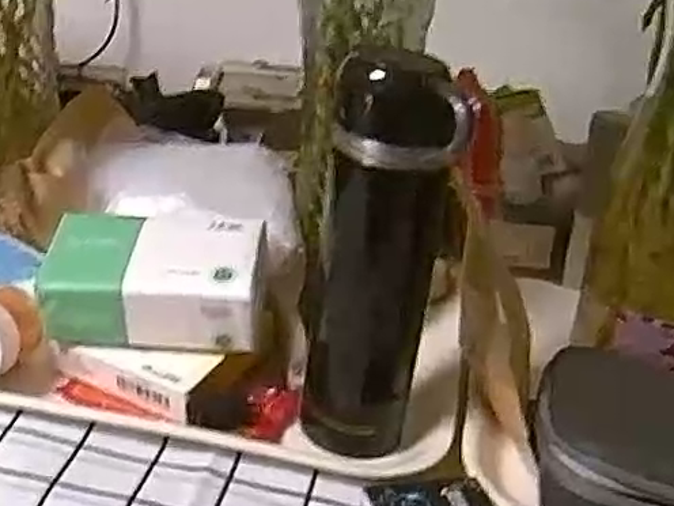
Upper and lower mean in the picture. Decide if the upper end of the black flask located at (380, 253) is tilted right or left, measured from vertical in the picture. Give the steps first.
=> Ends: upper (408, 50); lower (343, 456)
Result: Right.
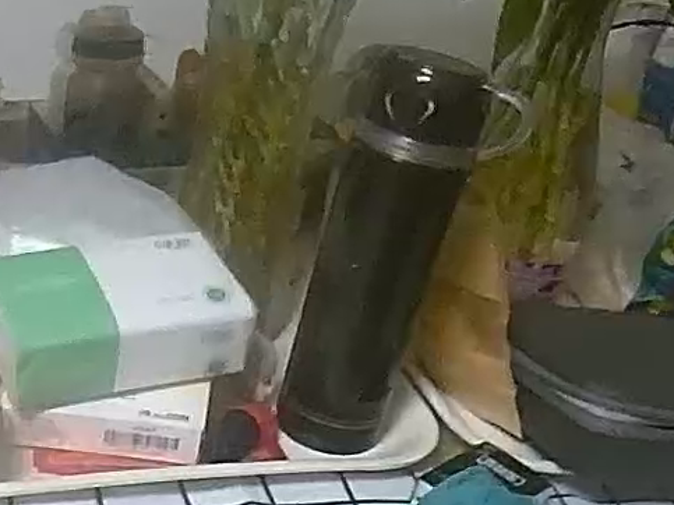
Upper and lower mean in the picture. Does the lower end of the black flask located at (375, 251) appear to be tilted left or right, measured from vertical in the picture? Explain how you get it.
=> Ends: lower (314, 454); upper (438, 53)
Result: Left.
